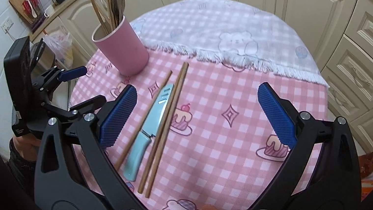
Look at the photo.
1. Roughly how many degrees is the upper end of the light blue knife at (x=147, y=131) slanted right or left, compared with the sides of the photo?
Right by 25 degrees
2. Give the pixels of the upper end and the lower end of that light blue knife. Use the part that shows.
(x=170, y=82) and (x=125, y=179)
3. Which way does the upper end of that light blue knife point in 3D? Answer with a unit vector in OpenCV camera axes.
[0.36, -0.91, 0.22]
